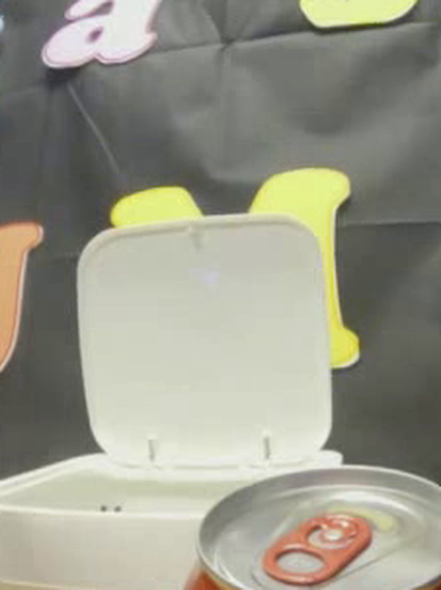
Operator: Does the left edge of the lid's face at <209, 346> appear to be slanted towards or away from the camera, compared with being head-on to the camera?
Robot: Away
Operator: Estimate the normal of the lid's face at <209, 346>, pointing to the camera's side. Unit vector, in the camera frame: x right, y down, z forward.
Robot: (-0.30, -0.04, -0.95)
